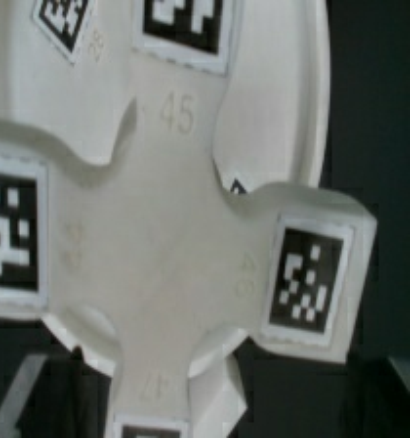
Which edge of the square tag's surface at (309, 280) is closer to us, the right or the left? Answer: The left edge
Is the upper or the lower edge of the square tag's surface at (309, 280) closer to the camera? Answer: The upper edge
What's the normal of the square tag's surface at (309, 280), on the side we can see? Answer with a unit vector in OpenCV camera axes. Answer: x=0.15, y=0.35, z=-0.92
